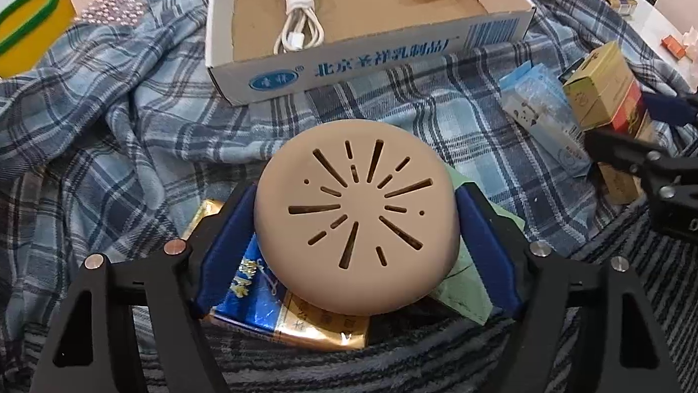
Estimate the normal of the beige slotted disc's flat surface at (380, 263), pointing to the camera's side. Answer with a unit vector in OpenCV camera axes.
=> x=0.02, y=-0.43, z=-0.90
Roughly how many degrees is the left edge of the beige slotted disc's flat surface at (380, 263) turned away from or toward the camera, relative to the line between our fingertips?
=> toward by 1°
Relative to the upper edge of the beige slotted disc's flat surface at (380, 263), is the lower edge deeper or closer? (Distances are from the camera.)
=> closer
